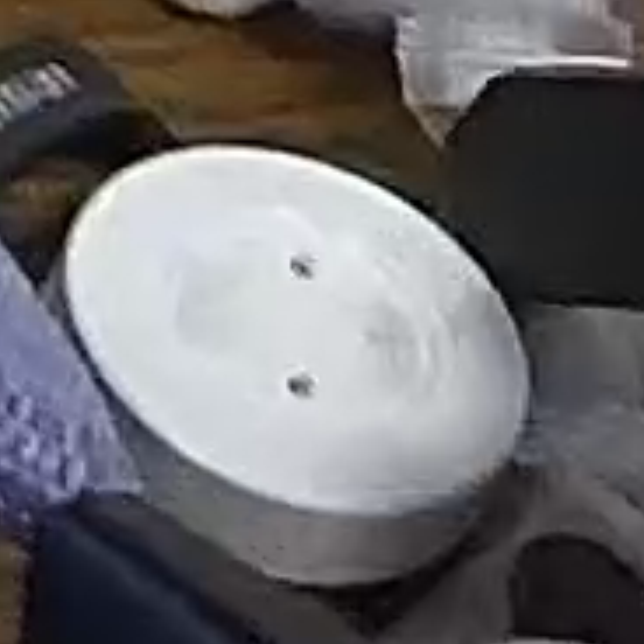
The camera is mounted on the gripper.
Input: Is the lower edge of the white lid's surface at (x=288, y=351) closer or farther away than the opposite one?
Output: Closer.
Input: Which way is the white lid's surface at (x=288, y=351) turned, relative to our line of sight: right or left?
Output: Right.
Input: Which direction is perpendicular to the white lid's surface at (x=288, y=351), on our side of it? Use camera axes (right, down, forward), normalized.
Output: x=0.36, y=-0.66, z=-0.65
